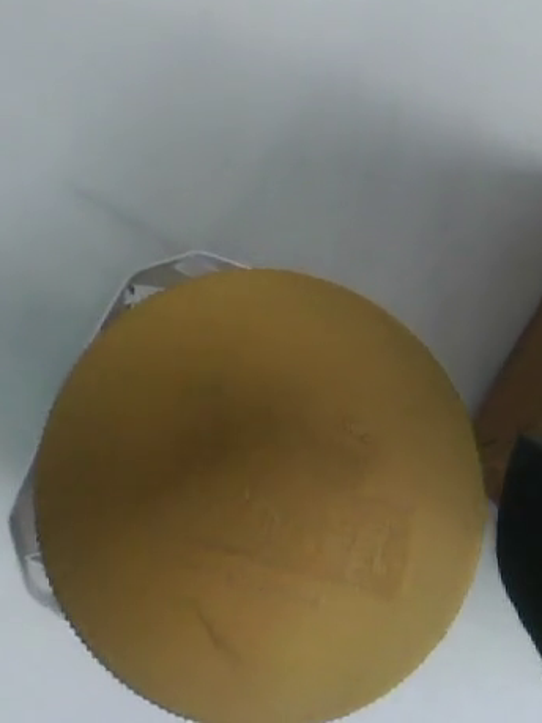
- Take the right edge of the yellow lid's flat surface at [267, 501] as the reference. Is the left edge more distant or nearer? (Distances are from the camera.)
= Nearer
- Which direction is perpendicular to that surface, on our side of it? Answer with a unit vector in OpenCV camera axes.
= x=0.20, y=-0.09, z=-0.98
